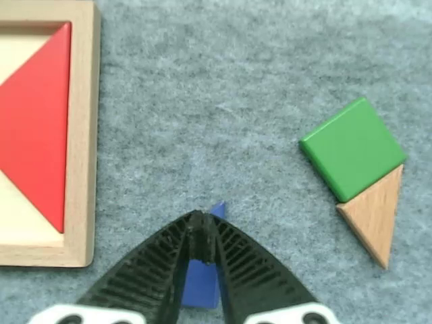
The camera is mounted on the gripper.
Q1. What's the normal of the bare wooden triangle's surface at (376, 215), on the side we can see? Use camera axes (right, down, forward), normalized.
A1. [0.01, -0.02, -1.00]

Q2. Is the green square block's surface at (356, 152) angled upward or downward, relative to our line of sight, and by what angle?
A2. Up by 4 degrees

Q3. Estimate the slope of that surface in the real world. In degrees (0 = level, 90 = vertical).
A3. 1 degree

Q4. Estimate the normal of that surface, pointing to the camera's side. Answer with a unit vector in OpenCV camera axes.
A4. [0.00, -0.03, -1.00]

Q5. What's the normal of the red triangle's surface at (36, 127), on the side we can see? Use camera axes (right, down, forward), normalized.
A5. [-0.01, -0.03, -1.00]

